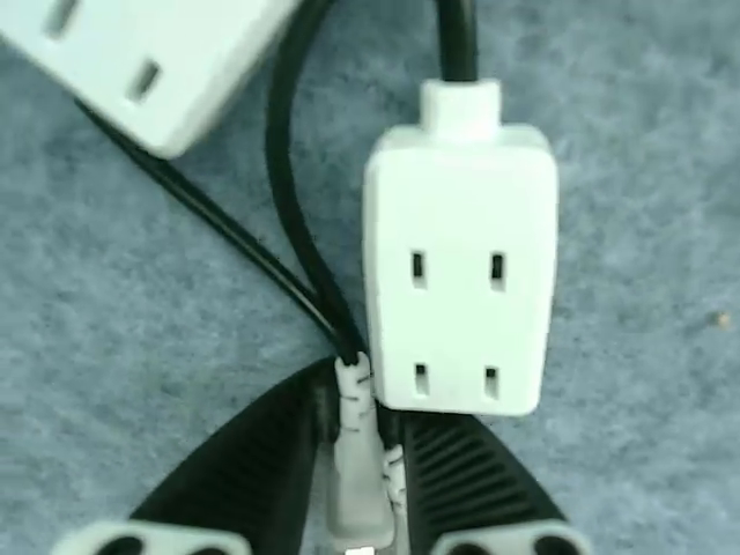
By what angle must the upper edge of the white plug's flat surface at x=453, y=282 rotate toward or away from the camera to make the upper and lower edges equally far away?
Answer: Turn it 32 degrees away from the camera
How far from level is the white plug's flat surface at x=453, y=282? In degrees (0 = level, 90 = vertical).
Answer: 6 degrees
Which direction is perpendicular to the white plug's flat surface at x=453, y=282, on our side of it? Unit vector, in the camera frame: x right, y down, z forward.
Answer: (-0.02, 0.52, -0.85)
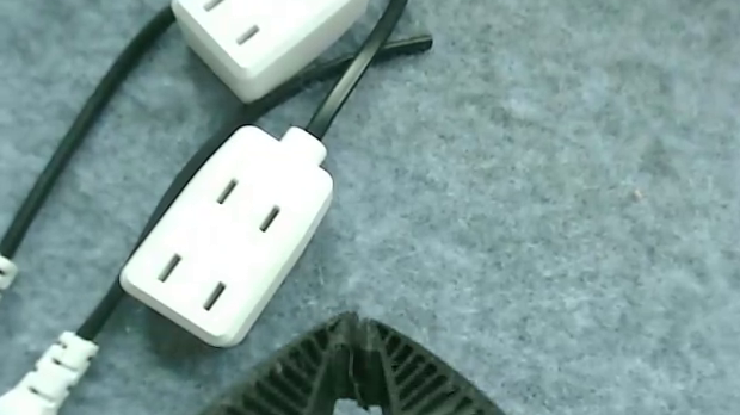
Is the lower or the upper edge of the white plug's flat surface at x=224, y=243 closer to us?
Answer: The lower edge
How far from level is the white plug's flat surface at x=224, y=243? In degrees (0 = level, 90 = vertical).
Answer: 0 degrees
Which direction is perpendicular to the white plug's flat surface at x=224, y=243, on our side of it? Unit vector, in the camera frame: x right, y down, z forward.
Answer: (0.13, -0.27, -0.95)
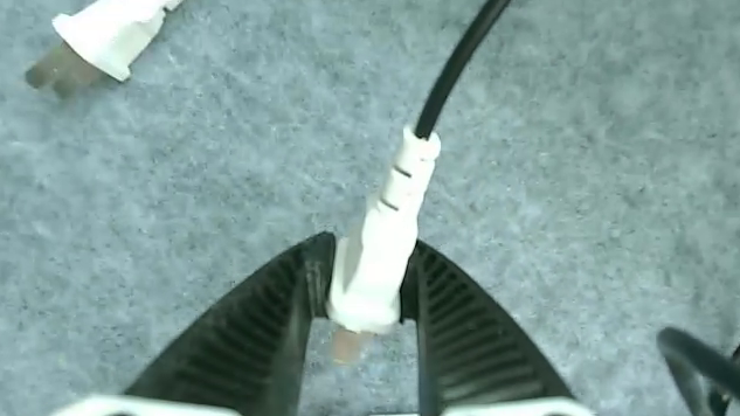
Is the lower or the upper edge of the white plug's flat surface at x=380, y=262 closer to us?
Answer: The upper edge
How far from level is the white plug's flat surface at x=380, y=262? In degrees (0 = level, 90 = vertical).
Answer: 1 degree
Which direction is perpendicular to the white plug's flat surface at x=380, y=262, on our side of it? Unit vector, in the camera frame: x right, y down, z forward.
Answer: (0.01, 0.23, -0.97)
